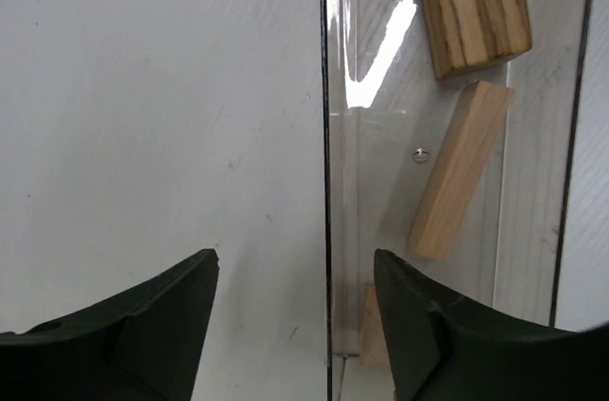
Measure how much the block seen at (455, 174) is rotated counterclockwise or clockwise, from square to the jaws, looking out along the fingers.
18 degrees CW

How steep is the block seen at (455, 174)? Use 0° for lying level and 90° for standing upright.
1 degree

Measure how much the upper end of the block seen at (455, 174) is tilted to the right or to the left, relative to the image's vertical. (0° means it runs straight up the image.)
20 degrees right

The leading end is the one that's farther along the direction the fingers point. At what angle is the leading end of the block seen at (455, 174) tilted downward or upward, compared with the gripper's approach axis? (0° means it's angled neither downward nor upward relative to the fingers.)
55 degrees up

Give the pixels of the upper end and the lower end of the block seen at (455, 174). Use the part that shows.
(489, 82) and (424, 256)

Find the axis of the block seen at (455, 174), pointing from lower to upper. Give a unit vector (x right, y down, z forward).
[0.25, -0.94, -0.23]

